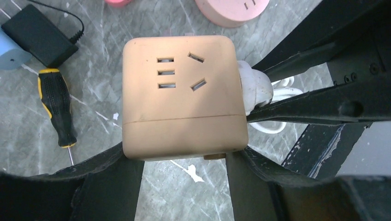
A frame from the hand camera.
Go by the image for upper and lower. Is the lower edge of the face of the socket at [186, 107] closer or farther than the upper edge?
Closer.
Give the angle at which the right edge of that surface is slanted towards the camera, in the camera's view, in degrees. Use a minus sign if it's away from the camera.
-3
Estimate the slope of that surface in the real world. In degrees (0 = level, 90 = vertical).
24 degrees.
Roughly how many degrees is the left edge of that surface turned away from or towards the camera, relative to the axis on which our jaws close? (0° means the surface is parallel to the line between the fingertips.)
6 degrees towards the camera.
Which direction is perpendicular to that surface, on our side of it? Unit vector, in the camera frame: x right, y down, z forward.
(0.10, -0.24, -0.97)
